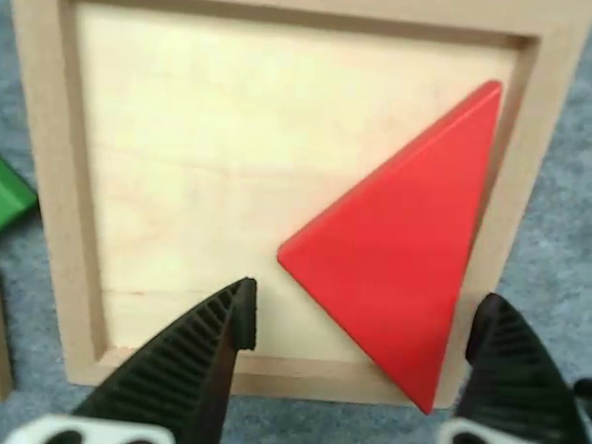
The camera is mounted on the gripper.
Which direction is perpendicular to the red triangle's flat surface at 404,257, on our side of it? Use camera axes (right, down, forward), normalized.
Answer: x=0.04, y=0.37, z=-0.93
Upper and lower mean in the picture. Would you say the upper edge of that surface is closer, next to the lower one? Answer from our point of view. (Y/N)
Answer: Y
